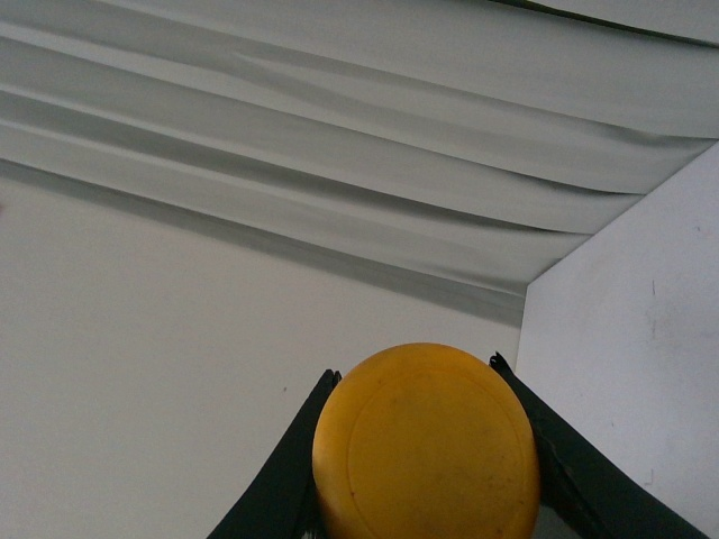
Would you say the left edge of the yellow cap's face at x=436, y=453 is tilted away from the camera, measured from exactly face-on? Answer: no
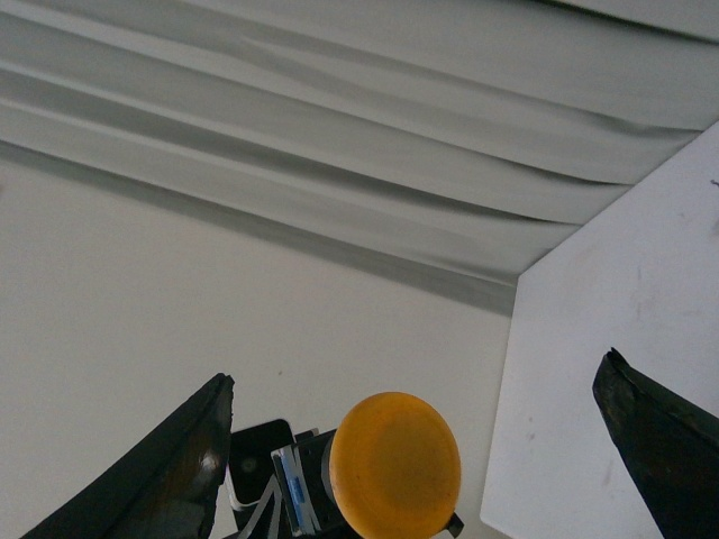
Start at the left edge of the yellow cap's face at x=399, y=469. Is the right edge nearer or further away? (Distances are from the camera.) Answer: further away
